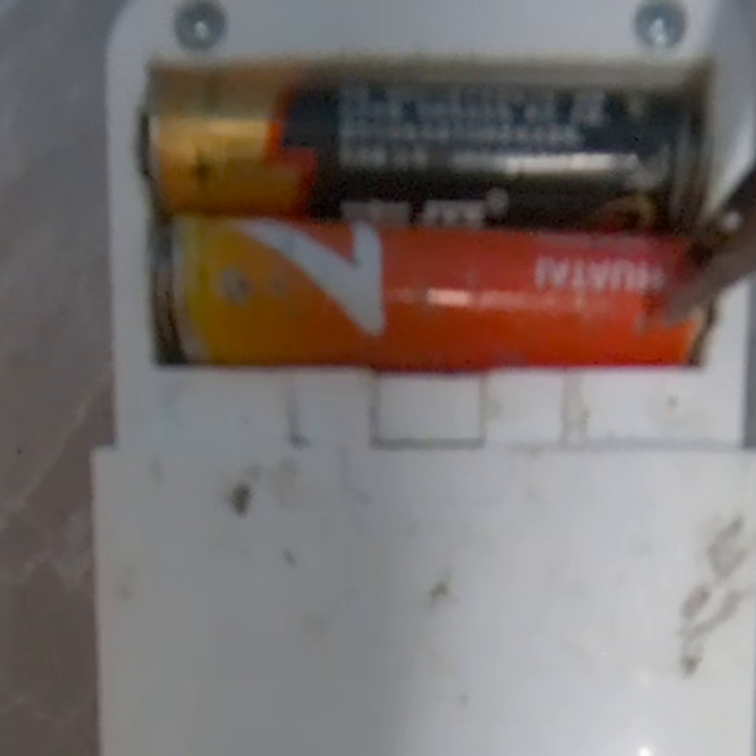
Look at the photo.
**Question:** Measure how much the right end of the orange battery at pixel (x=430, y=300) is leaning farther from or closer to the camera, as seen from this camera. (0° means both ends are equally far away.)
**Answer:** closer by 1°

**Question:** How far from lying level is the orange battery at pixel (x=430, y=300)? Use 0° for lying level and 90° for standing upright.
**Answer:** 23°

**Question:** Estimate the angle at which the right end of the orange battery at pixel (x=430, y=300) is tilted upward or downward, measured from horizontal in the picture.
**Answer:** down by 2°

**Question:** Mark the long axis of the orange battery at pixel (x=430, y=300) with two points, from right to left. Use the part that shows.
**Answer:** (x=703, y=311) and (x=153, y=289)

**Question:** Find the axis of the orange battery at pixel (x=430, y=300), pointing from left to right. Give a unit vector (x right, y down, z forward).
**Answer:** (1.00, 0.02, -0.07)

